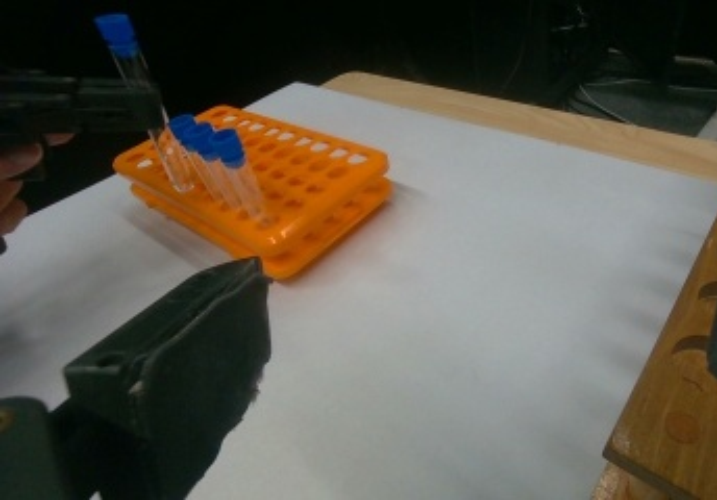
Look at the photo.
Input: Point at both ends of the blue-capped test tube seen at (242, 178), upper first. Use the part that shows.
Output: (221, 130) and (262, 223)
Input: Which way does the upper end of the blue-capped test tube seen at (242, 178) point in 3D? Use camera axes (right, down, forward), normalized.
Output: (-0.14, -0.64, -0.75)
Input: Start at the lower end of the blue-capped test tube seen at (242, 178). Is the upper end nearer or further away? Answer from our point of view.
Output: Nearer
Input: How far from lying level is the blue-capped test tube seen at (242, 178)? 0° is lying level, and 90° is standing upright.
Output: 80 degrees
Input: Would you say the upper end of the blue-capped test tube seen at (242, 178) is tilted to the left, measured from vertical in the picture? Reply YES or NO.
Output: YES
